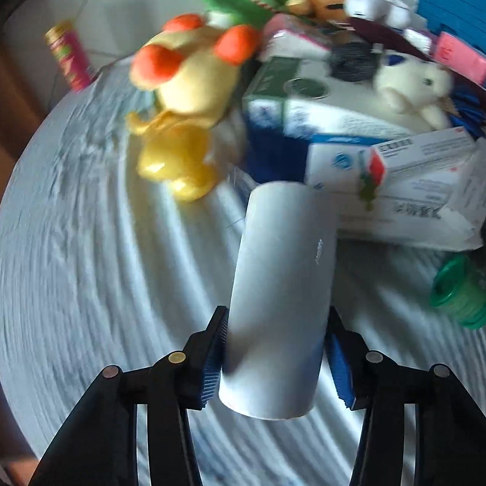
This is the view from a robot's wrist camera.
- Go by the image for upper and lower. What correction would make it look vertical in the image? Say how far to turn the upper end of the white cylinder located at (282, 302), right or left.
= Turn it left by 9°.
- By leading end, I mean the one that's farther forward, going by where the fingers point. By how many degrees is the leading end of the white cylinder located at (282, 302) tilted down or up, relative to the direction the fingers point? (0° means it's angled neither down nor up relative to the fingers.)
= Up by 60°.
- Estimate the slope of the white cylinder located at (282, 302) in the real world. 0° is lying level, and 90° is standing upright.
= 5°.
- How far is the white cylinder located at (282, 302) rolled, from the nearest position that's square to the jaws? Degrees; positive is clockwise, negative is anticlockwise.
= 10
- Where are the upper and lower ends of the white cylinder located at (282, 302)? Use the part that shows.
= (299, 182) and (262, 420)
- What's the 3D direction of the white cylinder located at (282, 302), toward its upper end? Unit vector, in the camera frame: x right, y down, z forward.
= [0.19, -0.95, 0.25]
